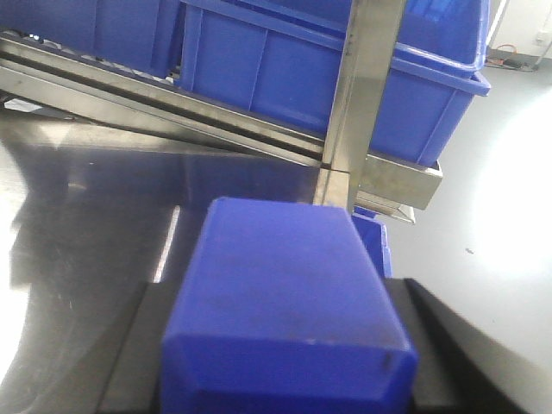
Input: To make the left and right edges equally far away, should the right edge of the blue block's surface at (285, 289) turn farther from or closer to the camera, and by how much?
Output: turn it closer to the camera by 5 degrees
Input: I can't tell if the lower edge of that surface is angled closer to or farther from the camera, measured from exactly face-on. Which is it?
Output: closer
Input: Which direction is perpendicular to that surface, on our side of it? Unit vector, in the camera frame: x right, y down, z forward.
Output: (0.04, -0.90, -0.43)
